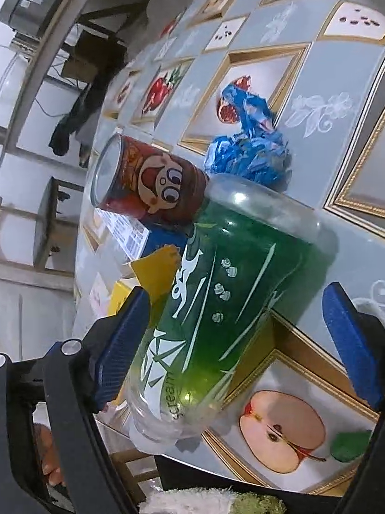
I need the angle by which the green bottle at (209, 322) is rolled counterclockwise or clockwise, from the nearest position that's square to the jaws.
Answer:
clockwise by 27°
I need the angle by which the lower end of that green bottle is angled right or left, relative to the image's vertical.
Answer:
left by 29°
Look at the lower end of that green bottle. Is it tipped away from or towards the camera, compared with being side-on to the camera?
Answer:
away
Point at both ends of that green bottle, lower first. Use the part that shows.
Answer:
(136, 447) and (279, 192)
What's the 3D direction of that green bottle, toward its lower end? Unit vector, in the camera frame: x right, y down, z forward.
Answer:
[-0.43, 0.86, 0.27]
